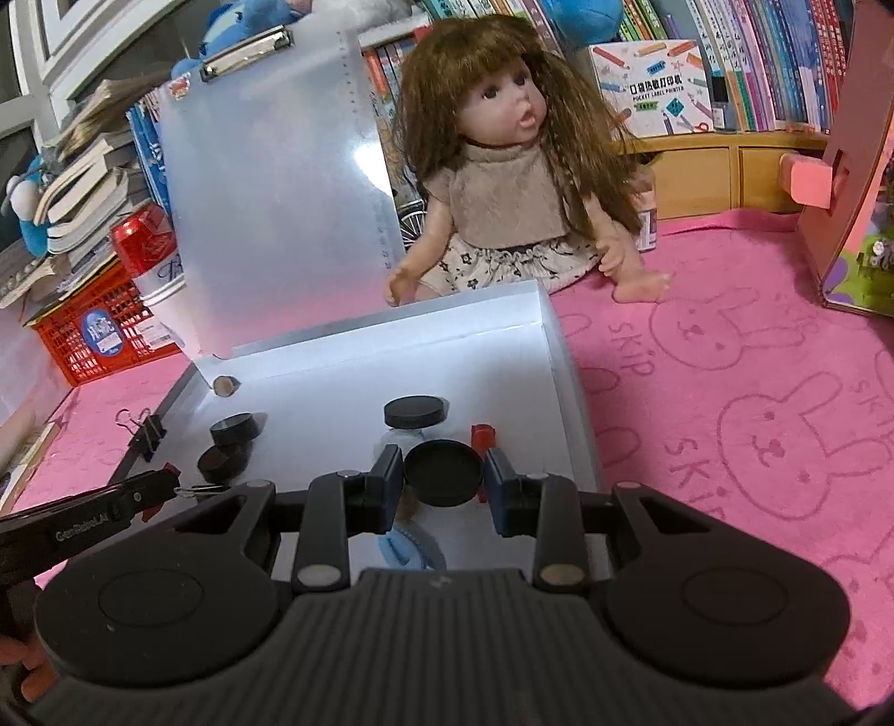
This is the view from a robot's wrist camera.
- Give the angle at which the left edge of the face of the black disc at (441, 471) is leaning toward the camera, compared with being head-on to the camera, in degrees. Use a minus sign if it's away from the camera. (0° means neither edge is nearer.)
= -6
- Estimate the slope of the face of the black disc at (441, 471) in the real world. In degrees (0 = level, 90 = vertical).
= 19 deg
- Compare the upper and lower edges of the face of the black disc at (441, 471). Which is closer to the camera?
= lower
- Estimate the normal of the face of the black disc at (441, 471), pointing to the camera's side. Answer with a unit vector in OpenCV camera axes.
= x=-0.09, y=-0.57, z=-0.81
